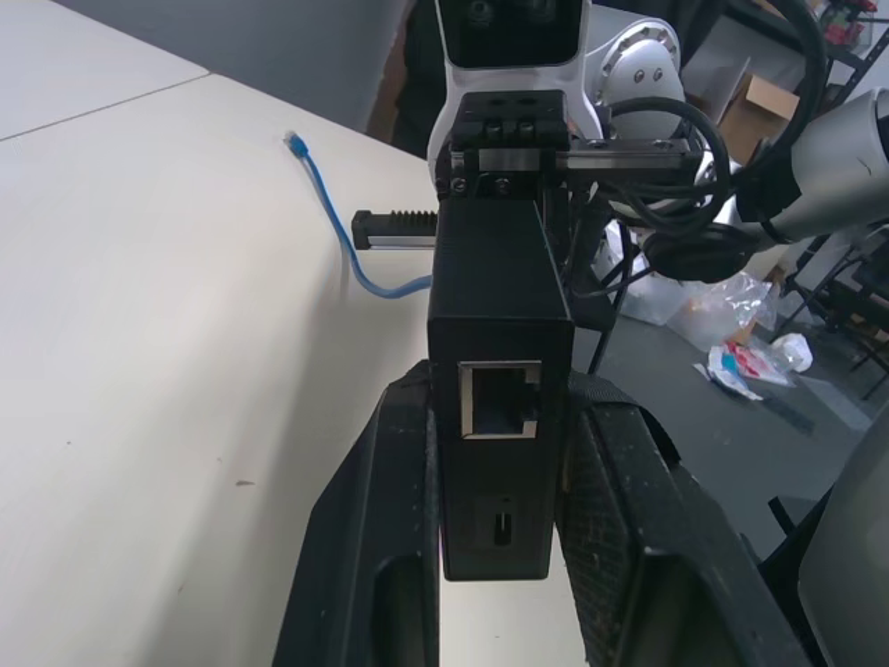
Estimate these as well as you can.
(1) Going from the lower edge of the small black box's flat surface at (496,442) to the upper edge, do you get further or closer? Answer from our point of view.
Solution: closer
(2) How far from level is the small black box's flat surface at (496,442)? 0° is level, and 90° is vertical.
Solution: 80°
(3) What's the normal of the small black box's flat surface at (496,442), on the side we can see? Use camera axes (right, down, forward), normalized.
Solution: [-0.09, 0.38, -0.92]
